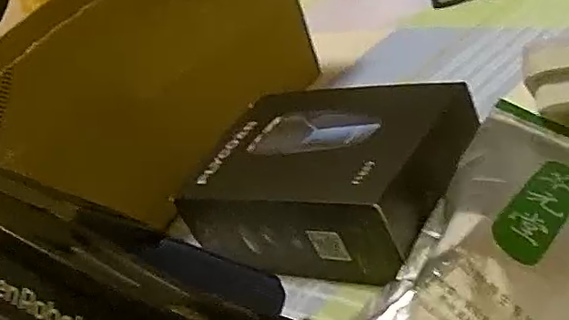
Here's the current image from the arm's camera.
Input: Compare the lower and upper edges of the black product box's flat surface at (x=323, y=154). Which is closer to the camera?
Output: The lower edge.
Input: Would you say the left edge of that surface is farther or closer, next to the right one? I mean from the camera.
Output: Farther.
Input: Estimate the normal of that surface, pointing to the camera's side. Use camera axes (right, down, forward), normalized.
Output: (-0.43, -0.78, -0.46)
